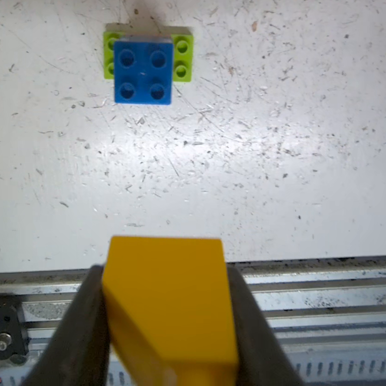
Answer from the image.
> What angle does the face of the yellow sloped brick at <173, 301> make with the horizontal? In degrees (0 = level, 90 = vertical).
69°
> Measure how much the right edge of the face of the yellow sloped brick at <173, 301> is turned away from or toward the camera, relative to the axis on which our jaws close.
toward by 1°
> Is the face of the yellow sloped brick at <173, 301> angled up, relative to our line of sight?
yes
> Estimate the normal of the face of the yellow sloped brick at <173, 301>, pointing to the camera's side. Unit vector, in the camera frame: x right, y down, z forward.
x=0.05, y=-0.61, z=-0.79
